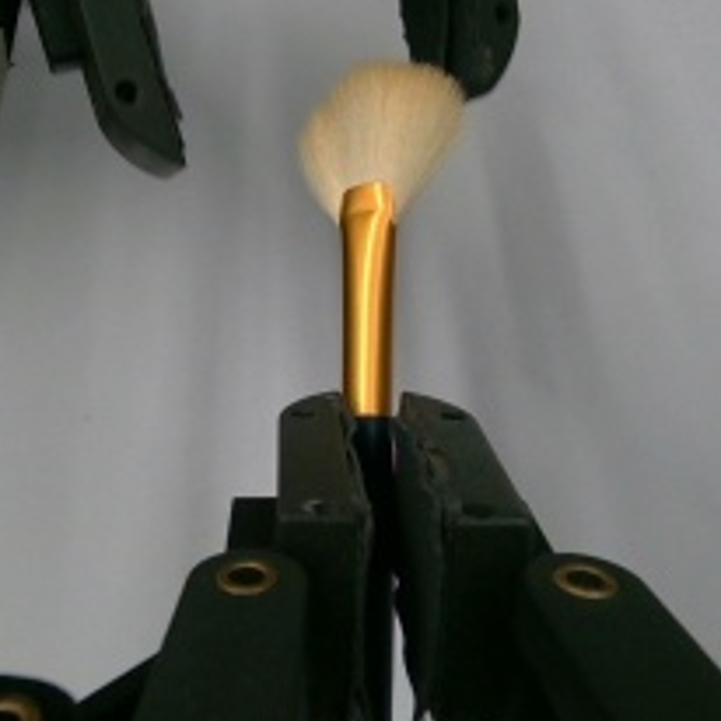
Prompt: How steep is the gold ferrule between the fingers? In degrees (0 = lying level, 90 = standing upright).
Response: 39 deg

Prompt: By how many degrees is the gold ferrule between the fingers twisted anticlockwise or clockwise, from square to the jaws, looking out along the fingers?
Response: 1 deg anticlockwise

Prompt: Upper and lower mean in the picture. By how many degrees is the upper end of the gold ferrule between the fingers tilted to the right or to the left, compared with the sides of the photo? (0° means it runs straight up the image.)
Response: 0 deg

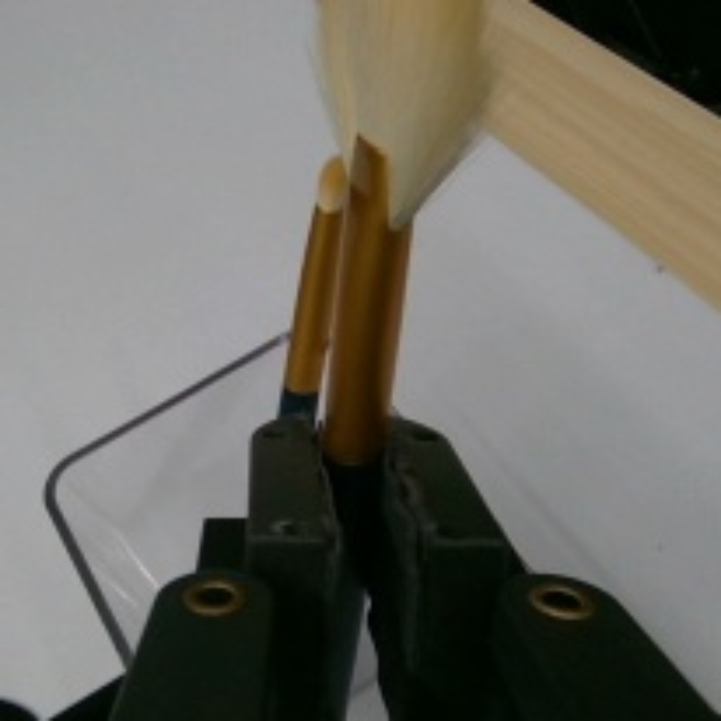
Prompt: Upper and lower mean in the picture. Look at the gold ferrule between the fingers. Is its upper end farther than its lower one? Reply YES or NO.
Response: NO

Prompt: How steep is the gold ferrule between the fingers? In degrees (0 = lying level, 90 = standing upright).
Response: 50 deg

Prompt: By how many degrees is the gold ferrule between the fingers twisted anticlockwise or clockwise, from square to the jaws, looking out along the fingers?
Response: 1 deg clockwise

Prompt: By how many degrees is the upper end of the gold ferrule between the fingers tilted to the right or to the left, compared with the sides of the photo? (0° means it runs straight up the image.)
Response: 4 deg to the right

